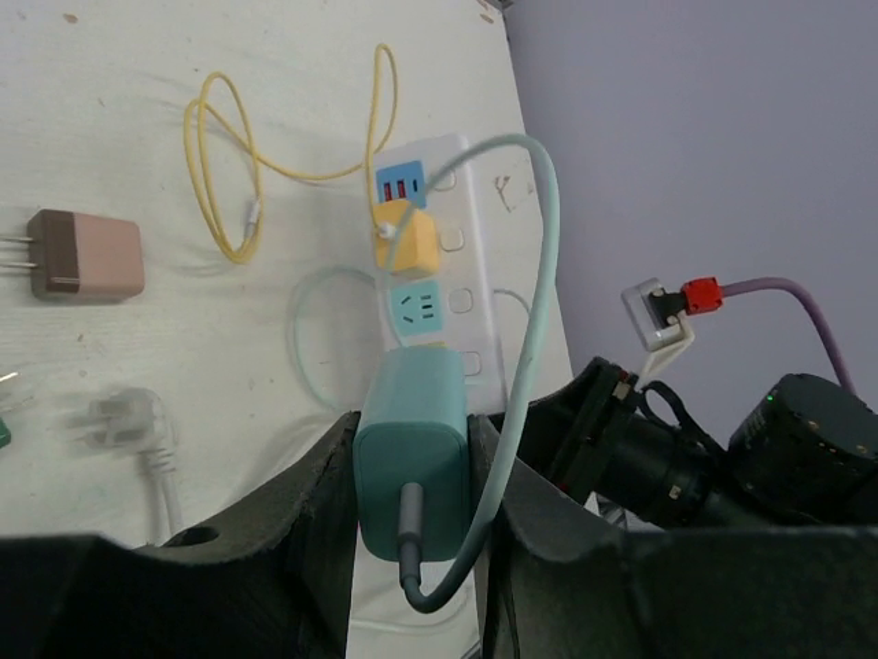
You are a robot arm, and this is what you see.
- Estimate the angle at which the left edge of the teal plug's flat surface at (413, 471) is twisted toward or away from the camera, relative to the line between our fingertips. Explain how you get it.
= Normal (right, down, forward): [-0.07, 0.14, -0.99]
Line between the fingertips: [1.00, 0.00, 0.00]
Result: 4 degrees away from the camera.
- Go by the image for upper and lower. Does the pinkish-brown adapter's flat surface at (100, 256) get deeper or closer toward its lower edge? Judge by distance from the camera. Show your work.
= Normal (right, down, forward): [0.79, -0.17, -0.58]
Result: Closer.
